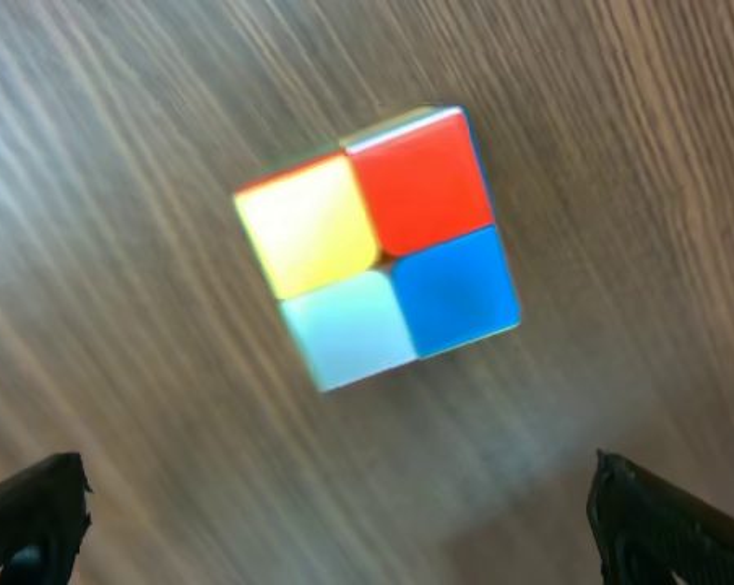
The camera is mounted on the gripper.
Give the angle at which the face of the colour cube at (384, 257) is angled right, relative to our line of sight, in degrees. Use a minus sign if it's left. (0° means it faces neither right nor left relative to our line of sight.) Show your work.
Normal (right, down, forward): x=0.07, y=0.31, z=-0.95
Result: 6

